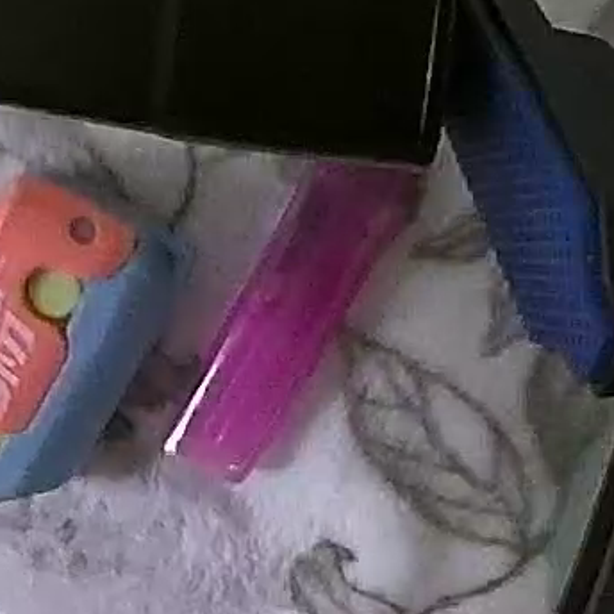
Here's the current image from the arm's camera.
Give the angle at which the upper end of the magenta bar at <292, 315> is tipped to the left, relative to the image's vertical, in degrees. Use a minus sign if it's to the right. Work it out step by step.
Ends: upper <374, 152>; lower <202, 473>
Result: -28
